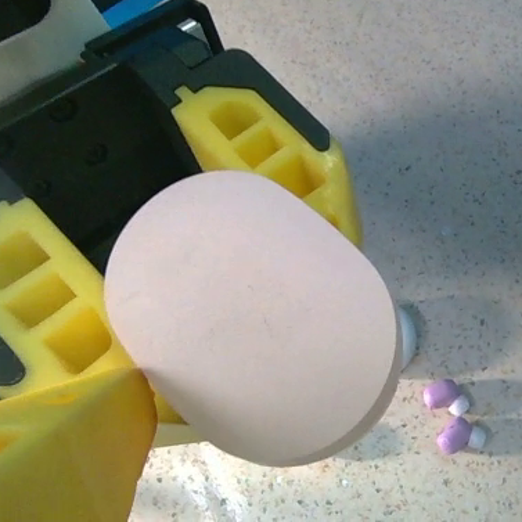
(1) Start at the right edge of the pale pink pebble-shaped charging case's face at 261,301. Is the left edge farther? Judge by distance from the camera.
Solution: Yes
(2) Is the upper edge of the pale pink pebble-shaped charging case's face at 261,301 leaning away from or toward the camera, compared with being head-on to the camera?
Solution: Away from the camera
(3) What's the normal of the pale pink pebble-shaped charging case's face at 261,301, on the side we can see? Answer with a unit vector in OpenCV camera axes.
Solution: (-0.29, -0.33, -0.90)
